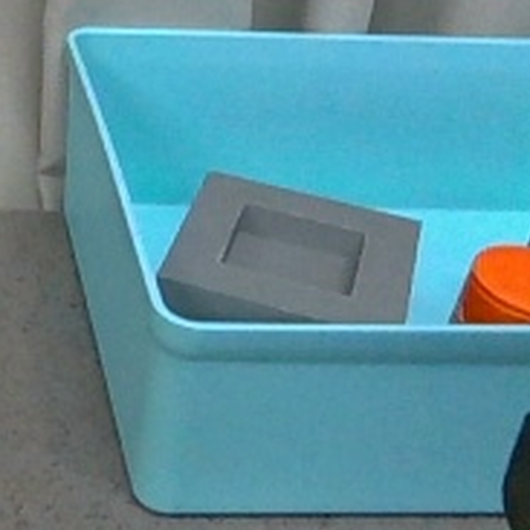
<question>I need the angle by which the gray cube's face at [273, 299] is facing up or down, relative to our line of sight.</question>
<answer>up by 56 degrees</answer>
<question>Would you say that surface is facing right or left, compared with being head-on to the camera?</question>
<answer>right</answer>
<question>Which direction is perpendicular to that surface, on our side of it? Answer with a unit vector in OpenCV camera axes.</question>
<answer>x=0.23, y=-0.82, z=-0.52</answer>
